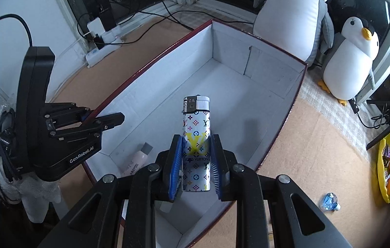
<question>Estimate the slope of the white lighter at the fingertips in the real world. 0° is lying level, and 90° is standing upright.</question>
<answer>12 degrees</answer>
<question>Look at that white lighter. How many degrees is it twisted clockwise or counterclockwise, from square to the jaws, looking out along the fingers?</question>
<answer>counterclockwise by 1 degree</answer>
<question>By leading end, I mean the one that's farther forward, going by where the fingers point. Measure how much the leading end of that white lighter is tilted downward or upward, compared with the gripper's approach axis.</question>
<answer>upward by 55 degrees</answer>
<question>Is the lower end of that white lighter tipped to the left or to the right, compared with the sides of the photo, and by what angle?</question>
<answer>to the right by 1 degree</answer>
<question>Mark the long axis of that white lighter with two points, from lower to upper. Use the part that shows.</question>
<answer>(x=197, y=192) and (x=196, y=94)</answer>
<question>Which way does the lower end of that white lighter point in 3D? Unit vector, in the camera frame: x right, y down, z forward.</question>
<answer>x=0.01, y=0.98, z=-0.19</answer>
